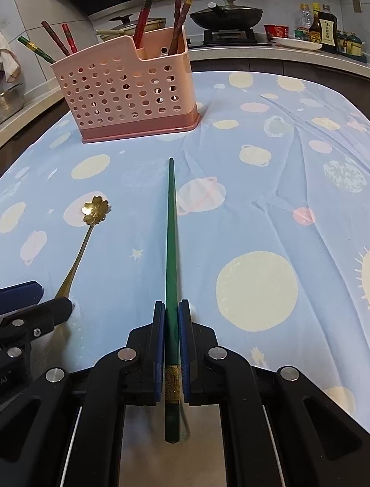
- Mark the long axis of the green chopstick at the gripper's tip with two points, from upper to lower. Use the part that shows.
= <171, 158> and <172, 442>
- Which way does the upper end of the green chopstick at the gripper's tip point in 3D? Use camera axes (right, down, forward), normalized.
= (-0.04, -0.69, 0.72)
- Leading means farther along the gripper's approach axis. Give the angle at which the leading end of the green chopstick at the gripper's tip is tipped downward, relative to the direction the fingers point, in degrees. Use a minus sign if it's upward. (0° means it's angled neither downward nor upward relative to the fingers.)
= -31
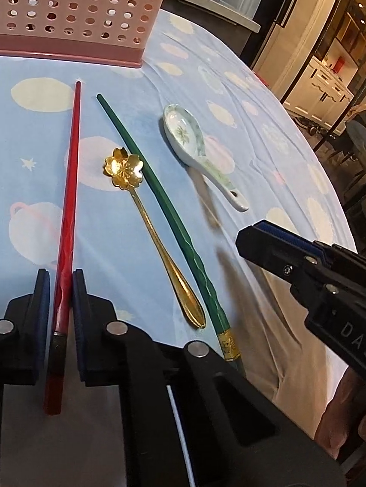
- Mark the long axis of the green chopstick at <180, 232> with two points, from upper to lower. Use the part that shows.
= <97, 94> and <239, 377>
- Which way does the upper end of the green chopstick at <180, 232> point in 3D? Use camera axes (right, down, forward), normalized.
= (-0.45, -0.88, 0.17)
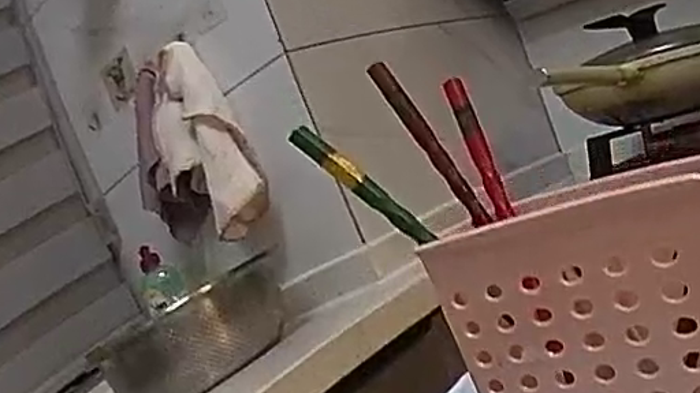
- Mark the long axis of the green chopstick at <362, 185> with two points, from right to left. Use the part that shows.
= <431, 243> and <292, 130>
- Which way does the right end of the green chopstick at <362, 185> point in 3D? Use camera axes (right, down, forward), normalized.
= (0.75, 0.66, -0.05)
